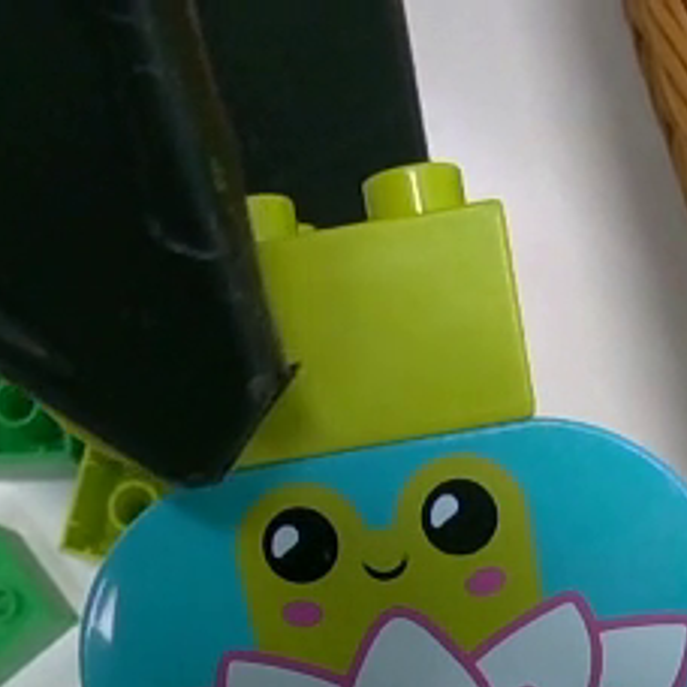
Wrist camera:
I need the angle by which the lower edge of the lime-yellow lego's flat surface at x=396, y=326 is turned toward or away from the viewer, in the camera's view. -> Toward by 4°
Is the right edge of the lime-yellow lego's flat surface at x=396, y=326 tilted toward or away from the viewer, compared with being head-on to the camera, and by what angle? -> Toward by 2°
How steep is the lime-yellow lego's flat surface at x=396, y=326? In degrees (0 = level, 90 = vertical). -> 19°
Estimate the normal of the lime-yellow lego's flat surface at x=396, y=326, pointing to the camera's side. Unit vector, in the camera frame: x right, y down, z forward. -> [-0.08, -0.05, -1.00]
